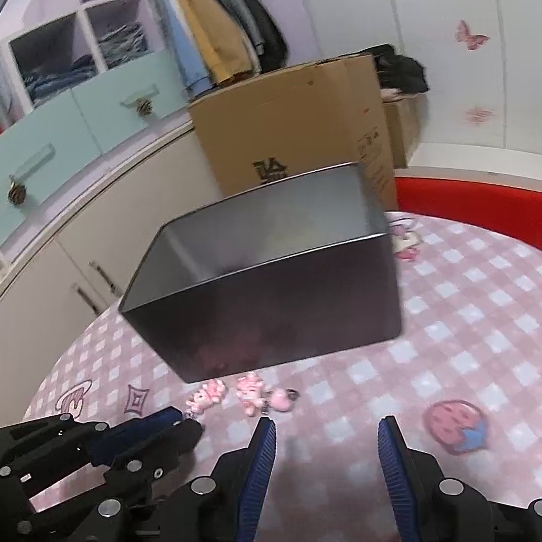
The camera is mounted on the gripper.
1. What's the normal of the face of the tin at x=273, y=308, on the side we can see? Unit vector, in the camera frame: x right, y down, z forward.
[-0.04, 0.60, -0.80]
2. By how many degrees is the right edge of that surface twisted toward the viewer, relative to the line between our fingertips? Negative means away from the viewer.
-5
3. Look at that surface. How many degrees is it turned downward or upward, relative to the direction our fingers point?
35° downward.
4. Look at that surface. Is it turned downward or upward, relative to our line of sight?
Downward.
